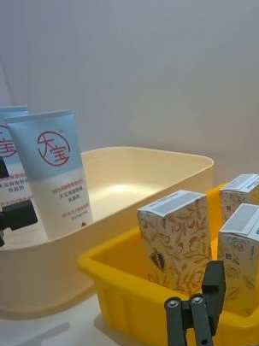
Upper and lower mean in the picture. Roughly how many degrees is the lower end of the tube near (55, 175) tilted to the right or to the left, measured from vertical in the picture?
Right by 15 degrees.
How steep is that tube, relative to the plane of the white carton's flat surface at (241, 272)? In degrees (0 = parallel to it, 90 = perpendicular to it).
1 degree.
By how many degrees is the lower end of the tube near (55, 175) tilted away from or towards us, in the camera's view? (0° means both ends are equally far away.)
Away by 16 degrees.
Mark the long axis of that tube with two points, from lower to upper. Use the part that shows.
(71, 234) and (38, 112)
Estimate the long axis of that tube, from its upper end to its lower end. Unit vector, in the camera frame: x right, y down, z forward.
[0.14, 0.95, 0.28]
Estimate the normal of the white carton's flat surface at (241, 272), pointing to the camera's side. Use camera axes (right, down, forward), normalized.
[-0.58, 0.31, -0.75]
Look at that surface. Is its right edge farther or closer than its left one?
Closer.
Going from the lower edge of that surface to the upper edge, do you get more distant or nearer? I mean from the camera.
Nearer.
